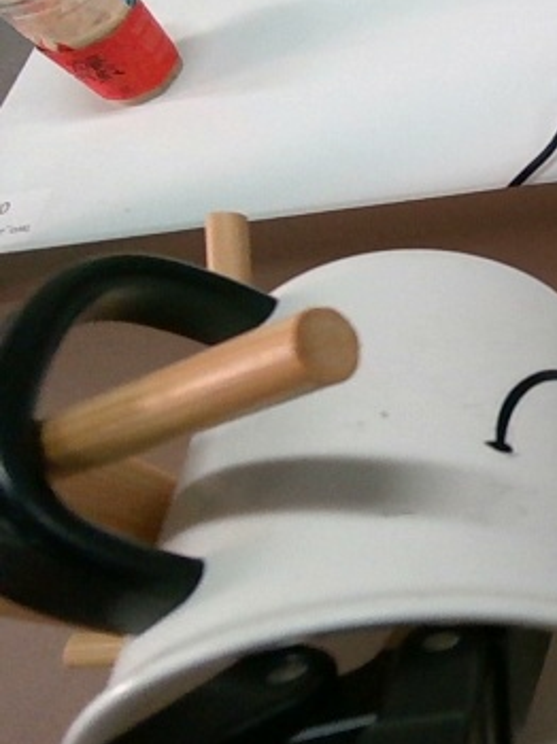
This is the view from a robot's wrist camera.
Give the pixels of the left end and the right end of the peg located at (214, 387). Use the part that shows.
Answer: (42, 456) and (357, 331)
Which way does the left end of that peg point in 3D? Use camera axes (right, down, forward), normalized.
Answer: (-0.58, 0.23, 0.78)
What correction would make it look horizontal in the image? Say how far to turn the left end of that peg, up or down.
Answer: turn it up by 22 degrees
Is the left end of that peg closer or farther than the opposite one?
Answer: farther
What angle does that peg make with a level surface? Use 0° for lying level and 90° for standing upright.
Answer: 23 degrees
